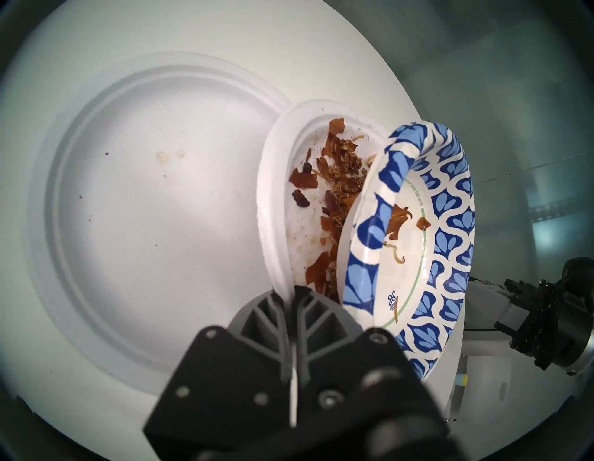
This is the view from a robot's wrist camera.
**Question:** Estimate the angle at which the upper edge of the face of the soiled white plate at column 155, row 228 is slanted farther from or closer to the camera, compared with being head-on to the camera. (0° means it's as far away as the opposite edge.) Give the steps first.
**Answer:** Normal (right, down, forward): [0.63, -0.17, -0.76]
Result: farther by 10°

